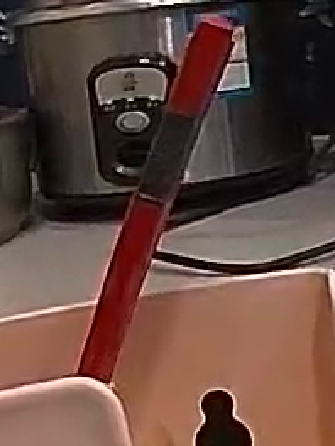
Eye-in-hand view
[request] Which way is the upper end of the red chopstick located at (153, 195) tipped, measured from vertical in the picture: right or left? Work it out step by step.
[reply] Ends: upper (222, 17); lower (91, 378)
Result: Right.
